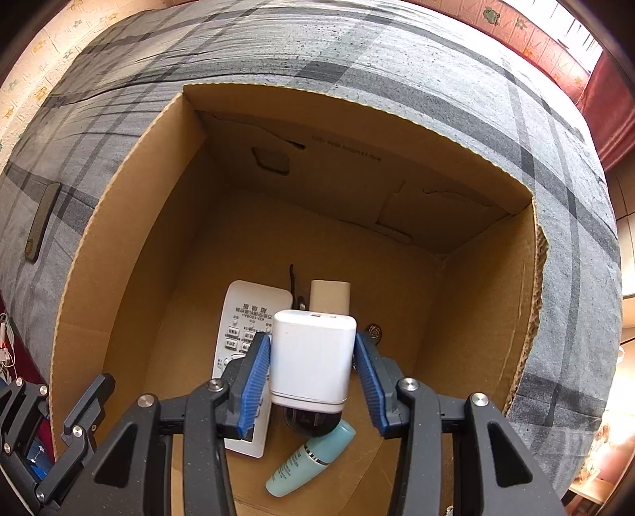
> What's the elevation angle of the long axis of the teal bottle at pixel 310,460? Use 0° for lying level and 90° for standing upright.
6°
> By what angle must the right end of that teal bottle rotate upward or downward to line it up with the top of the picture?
Turn it downward by 36°
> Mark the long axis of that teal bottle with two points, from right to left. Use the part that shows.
352,426 and 266,489
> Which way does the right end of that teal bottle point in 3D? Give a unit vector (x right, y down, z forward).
[0.67, -0.74, 0.08]
